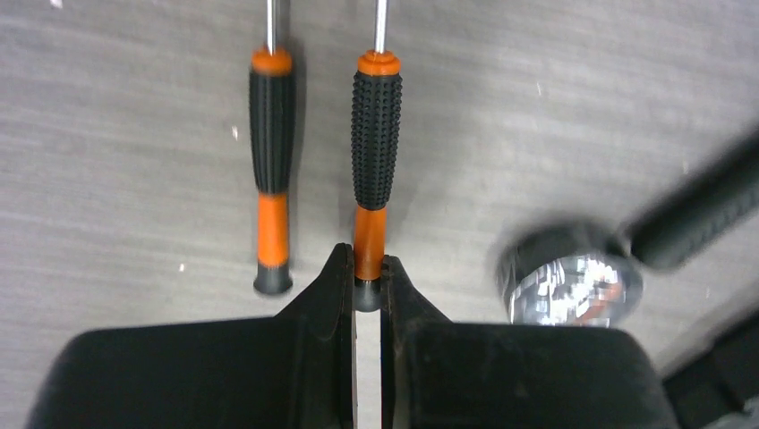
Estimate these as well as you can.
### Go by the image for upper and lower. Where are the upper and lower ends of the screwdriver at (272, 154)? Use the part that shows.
(272, 0) and (273, 294)

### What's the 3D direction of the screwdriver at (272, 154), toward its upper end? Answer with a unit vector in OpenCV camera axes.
x=0.16, y=-0.80, z=-0.58

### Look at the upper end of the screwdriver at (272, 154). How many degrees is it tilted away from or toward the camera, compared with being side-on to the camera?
32 deg toward.

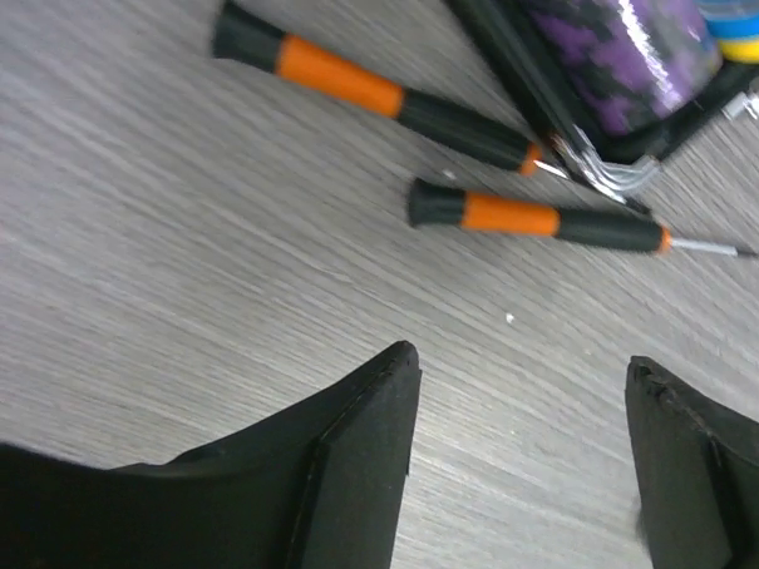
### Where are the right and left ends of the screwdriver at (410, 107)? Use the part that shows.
(570, 175) and (215, 25)

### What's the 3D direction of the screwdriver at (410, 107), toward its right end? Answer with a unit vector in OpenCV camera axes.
x=0.95, y=0.27, z=0.16

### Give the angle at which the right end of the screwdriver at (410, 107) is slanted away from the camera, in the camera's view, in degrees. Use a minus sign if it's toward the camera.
7

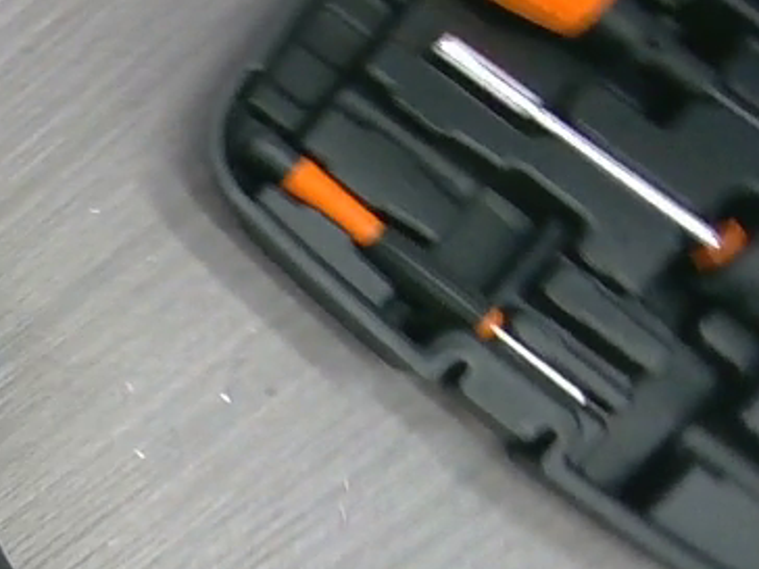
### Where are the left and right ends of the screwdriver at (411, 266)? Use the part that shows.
(254, 141) and (586, 407)

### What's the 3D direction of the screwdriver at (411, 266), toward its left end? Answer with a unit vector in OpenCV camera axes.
x=-0.73, y=-0.65, z=-0.20

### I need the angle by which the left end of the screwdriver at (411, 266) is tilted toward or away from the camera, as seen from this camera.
12 deg toward.

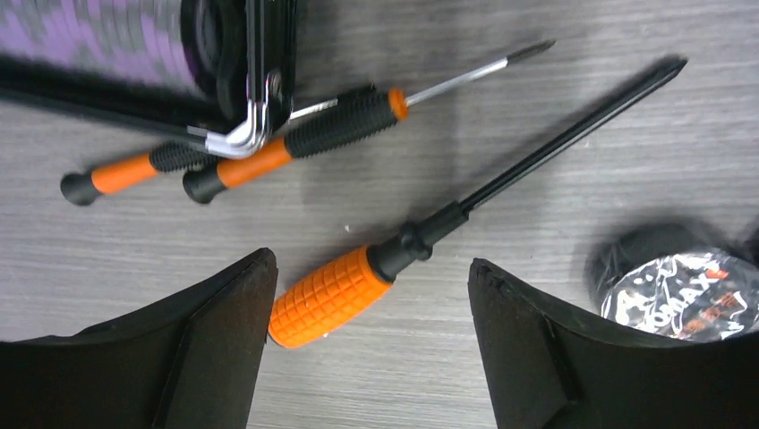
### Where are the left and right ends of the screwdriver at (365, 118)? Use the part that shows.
(186, 191) and (554, 42)

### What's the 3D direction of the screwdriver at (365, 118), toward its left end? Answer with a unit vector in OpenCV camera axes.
x=-0.92, y=0.31, z=0.24

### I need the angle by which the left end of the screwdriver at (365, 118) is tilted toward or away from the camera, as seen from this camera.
14 deg away.

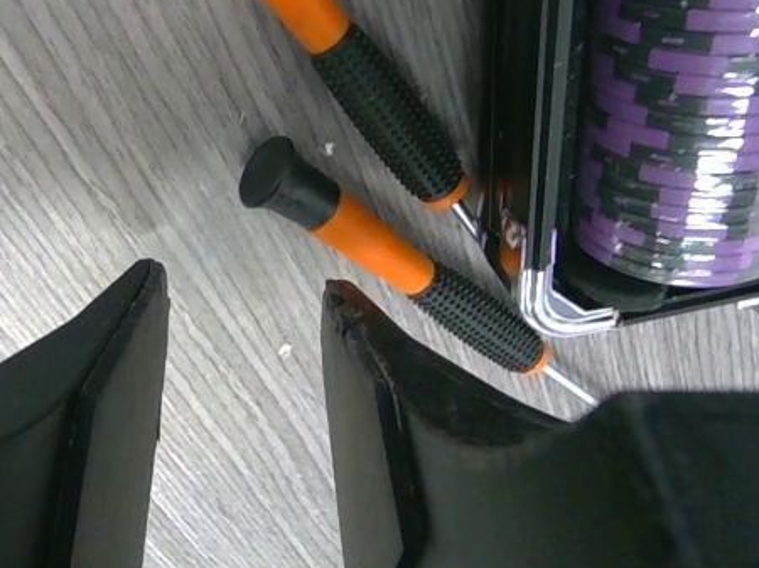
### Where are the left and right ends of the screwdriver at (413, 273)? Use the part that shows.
(249, 157) and (596, 403)

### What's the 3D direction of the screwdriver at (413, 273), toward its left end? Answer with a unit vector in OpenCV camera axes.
x=-0.66, y=-0.45, z=-0.60

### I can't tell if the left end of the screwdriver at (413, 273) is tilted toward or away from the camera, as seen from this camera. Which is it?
Toward.

